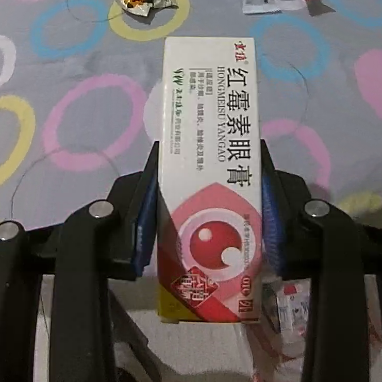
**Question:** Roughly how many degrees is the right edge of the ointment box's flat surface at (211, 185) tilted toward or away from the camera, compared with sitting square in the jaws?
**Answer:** 0°

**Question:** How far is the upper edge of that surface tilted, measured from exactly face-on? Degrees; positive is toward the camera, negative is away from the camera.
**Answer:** -3

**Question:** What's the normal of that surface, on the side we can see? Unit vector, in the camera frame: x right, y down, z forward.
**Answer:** (-0.03, -0.03, -1.00)

